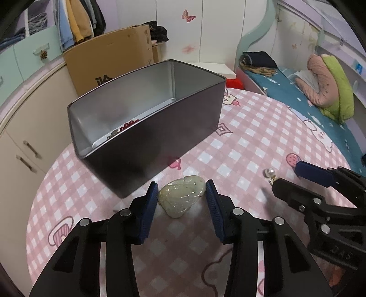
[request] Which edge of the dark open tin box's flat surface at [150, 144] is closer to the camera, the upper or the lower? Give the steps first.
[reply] Normal (right, down, forward): [0.69, 0.56, -0.46]
Result: Upper
